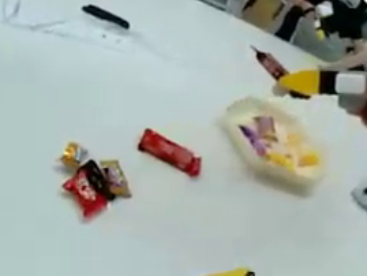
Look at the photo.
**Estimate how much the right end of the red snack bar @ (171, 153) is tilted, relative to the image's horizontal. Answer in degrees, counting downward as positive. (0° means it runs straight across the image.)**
28

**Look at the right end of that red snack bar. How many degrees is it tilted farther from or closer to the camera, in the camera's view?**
5 deg farther.

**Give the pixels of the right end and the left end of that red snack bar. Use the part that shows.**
(201, 168) and (142, 137)

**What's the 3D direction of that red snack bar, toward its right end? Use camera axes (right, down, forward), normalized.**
x=0.88, y=0.46, z=0.09

